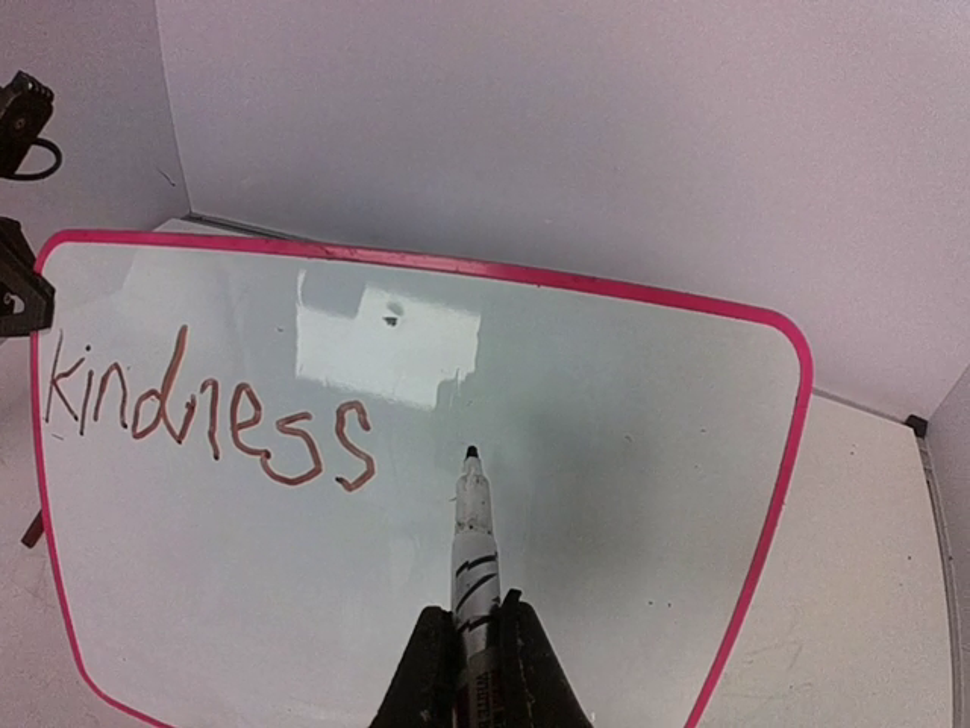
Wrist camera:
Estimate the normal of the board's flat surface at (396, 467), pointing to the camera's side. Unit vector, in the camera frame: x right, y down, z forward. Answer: [-0.05, 0.12, -0.99]
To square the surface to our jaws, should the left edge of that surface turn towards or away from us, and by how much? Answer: Turn it 4 degrees towards us.
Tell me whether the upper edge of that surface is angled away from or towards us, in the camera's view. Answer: Towards.
